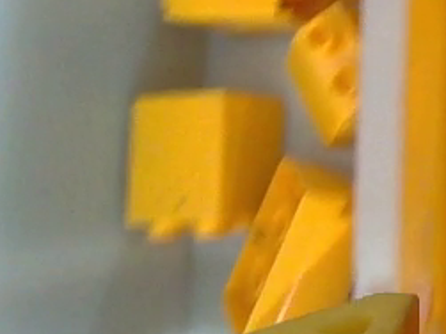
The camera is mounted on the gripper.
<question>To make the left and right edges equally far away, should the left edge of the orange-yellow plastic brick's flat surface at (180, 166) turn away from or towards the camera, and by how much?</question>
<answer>Turn it towards the camera by 38°</answer>
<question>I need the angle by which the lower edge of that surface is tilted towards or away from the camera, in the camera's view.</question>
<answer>Away by 1°</answer>
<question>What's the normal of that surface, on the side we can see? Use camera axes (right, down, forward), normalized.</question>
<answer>[-0.58, 0.02, -0.81]</answer>
